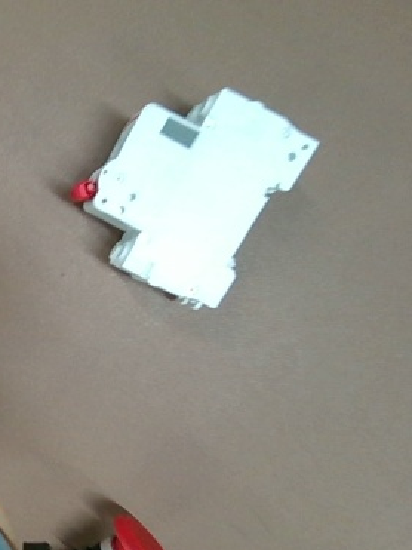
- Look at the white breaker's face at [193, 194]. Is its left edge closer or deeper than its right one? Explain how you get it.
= Normal (right, down, forward): [0.30, 0.06, -0.95]
Result: closer
